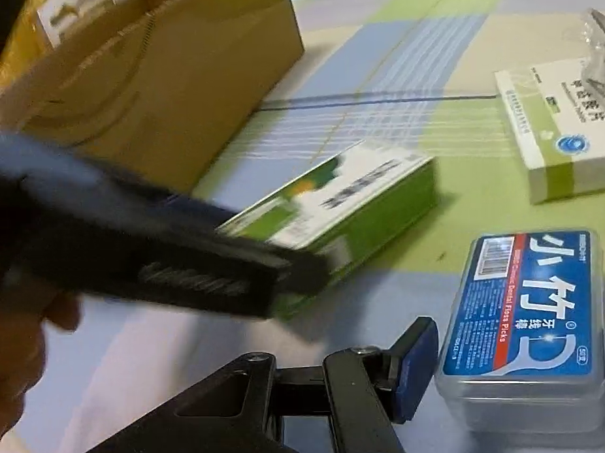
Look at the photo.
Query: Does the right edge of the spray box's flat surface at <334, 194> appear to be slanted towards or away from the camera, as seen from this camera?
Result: towards
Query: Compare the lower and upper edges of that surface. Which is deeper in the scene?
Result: upper
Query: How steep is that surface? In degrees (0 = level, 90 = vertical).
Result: 9 degrees
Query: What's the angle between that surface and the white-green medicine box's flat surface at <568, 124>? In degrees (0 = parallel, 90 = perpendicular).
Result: 9 degrees
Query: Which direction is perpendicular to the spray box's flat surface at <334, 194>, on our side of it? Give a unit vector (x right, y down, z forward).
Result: [-0.26, -0.79, -0.55]
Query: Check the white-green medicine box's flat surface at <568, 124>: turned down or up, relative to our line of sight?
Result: up
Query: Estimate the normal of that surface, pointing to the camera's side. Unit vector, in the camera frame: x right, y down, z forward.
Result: [-0.37, -0.70, -0.61]
